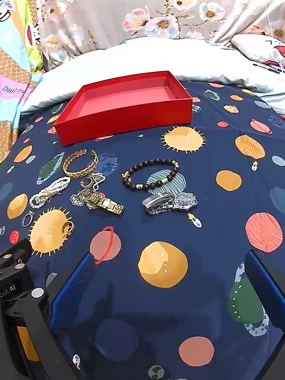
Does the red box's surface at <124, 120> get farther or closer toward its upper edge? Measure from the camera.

closer

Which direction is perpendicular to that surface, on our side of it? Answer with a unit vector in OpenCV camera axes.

x=0.06, y=0.75, z=-0.66

